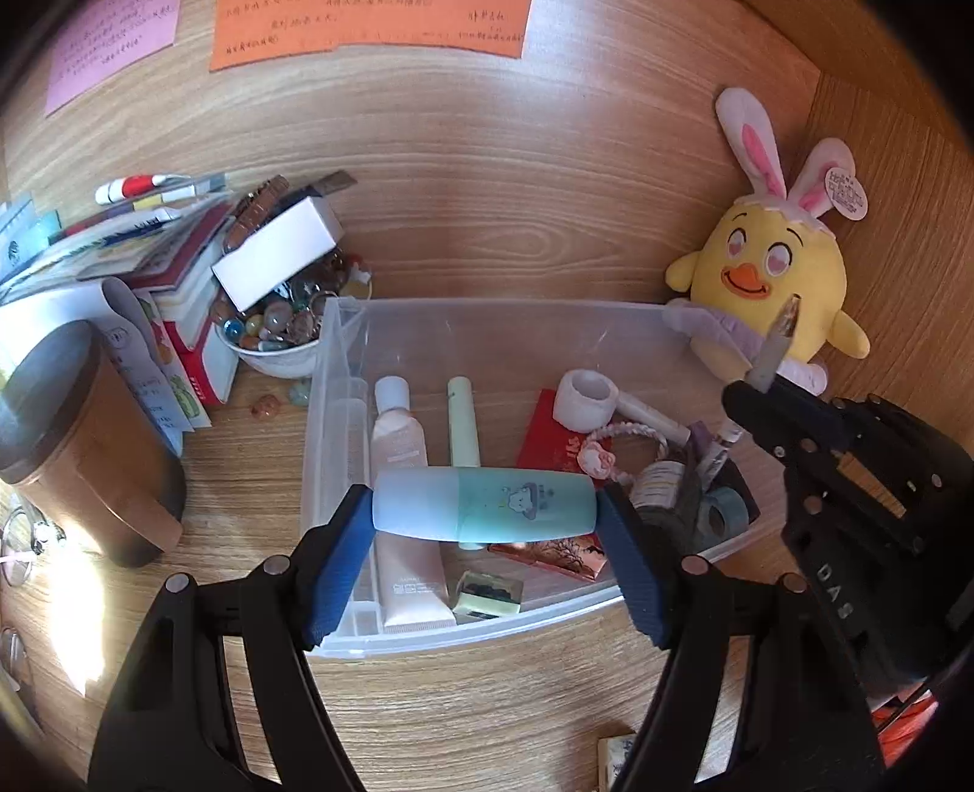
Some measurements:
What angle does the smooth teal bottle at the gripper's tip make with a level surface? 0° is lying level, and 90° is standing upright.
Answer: 5 deg
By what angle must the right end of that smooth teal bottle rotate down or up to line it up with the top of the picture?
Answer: turn it up by 1 deg
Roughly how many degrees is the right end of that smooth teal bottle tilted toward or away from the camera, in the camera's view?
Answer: away by 3 deg
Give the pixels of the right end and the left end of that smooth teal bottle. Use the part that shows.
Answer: (x=596, y=504) and (x=372, y=501)
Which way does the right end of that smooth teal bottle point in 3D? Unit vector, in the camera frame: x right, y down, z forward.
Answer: [1.00, 0.03, 0.04]
